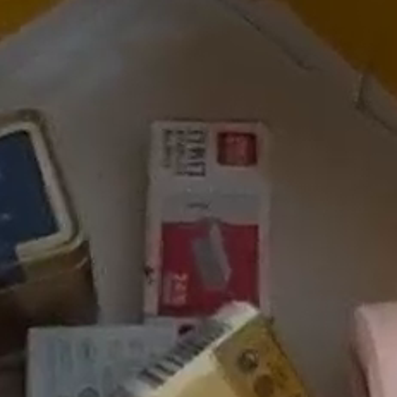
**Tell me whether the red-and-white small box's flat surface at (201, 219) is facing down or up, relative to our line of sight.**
up

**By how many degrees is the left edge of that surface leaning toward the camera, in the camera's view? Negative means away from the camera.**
2

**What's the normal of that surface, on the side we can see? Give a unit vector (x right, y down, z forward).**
x=0.02, y=-0.52, z=-0.85

